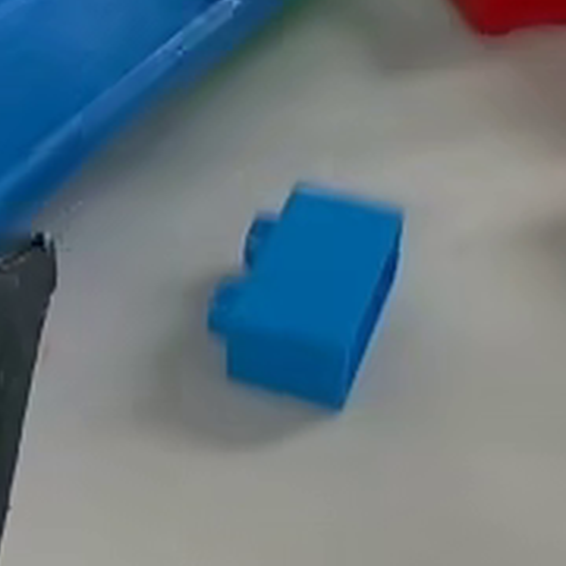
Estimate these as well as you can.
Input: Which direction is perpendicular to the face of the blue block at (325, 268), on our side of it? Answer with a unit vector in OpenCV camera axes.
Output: x=0.04, y=-0.64, z=-0.77
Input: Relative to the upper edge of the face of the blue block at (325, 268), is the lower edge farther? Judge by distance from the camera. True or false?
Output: false
